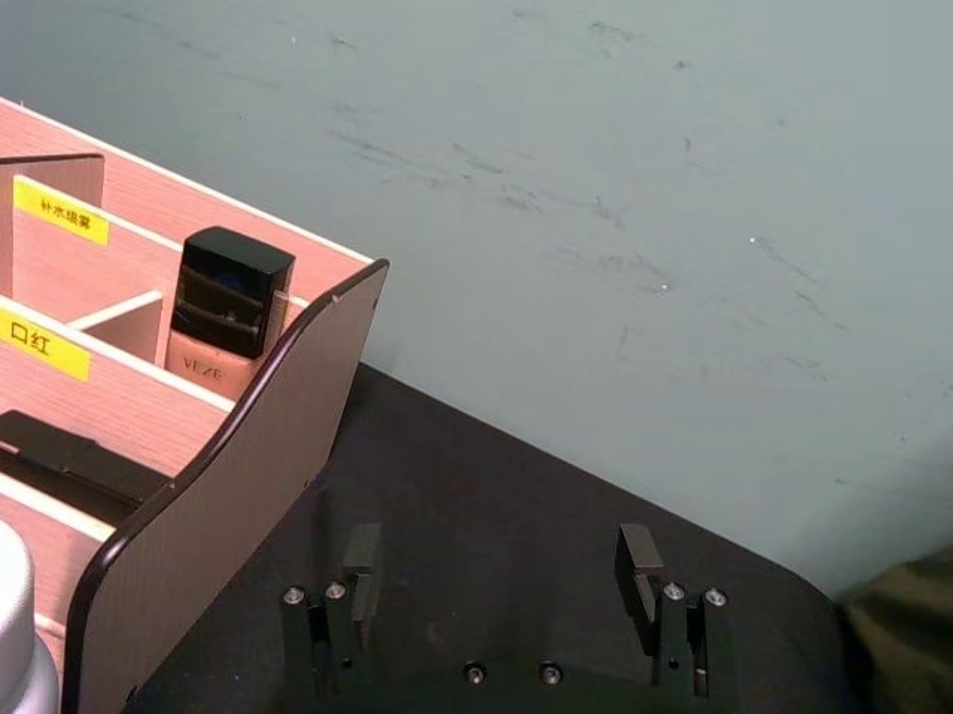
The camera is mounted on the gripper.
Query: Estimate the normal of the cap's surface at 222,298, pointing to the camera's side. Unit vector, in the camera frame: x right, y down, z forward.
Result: x=-0.09, y=0.45, z=-0.89
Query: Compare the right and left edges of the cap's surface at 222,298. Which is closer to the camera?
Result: The right edge.
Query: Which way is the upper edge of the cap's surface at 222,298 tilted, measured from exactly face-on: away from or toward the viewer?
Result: Toward the viewer.
